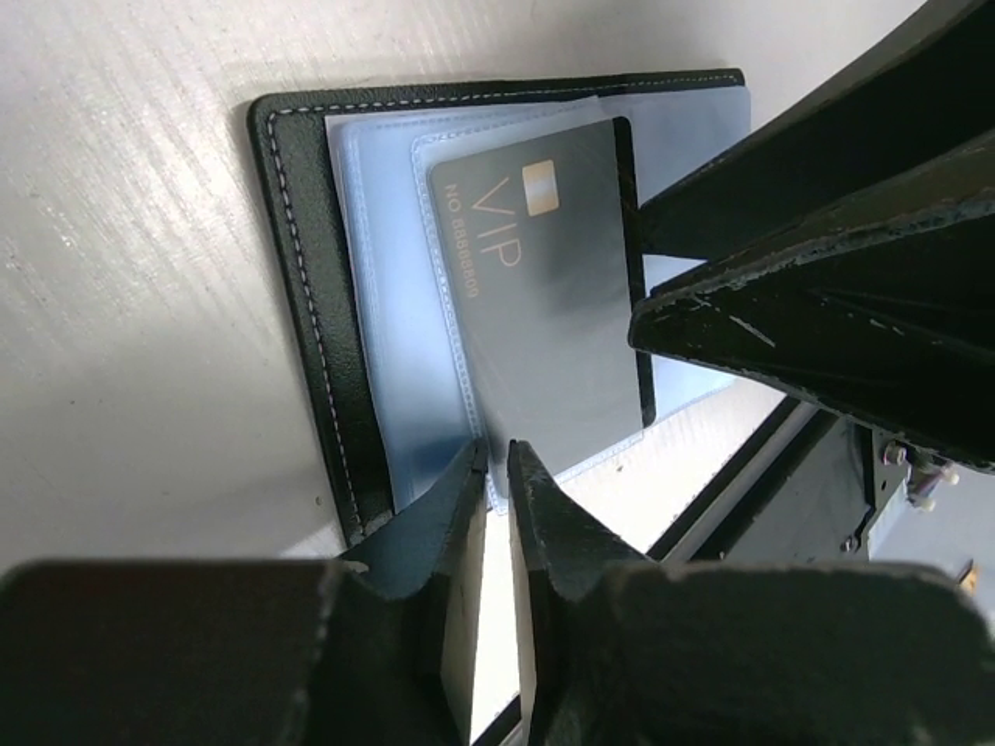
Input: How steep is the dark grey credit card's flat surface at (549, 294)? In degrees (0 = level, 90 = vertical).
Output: 1 degree
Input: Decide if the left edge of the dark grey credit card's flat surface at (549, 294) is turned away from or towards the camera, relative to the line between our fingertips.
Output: towards
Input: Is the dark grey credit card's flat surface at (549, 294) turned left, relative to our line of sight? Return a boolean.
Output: false
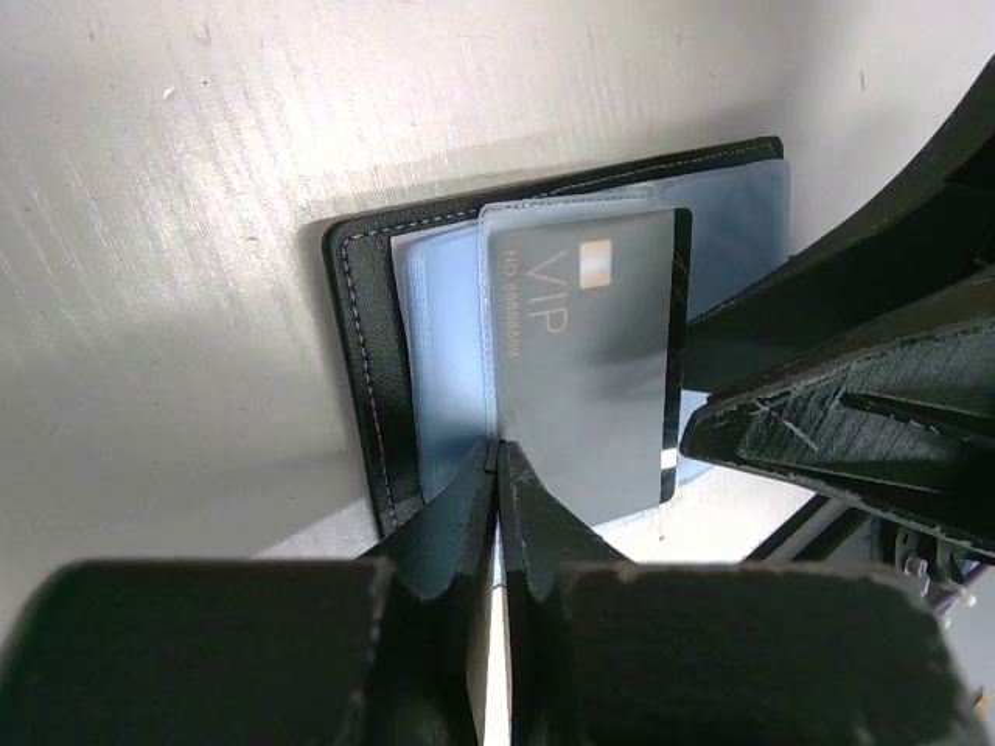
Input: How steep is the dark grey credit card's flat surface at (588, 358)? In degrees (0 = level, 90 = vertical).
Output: 10 degrees
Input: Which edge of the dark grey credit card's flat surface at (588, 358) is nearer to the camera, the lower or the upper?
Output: upper
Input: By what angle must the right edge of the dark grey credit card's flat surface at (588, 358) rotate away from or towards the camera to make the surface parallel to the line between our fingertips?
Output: turn it 27 degrees towards the camera
